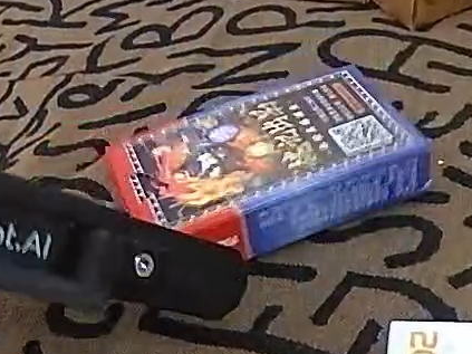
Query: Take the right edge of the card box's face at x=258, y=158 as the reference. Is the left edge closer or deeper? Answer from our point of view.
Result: Deeper.
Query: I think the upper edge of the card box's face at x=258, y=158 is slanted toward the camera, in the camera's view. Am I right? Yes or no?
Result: No.
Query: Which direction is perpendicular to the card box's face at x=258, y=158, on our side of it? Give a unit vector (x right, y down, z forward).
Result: x=-0.15, y=-0.80, z=-0.59
